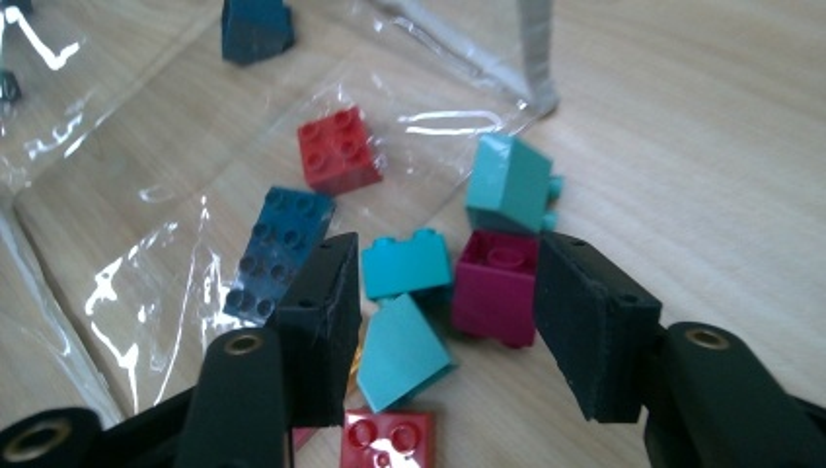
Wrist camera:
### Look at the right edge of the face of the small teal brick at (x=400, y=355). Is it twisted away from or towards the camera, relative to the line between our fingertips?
towards the camera

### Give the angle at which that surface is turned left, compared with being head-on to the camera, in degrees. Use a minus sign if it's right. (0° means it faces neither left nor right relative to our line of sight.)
12

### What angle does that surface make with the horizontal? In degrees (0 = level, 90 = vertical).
2 deg

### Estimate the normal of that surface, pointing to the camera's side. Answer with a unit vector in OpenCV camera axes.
[-0.18, -0.32, -0.93]

